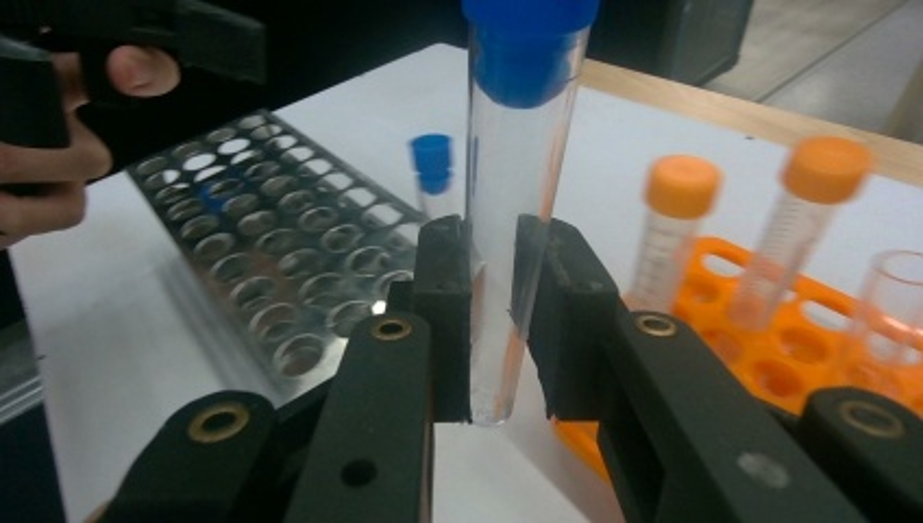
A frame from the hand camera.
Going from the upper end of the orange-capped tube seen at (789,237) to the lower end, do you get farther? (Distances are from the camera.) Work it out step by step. Ends: lower (740,326); upper (843,138)
Axis, upper to lower (right, down, forward): (0.16, 0.63, 0.76)
Result: yes
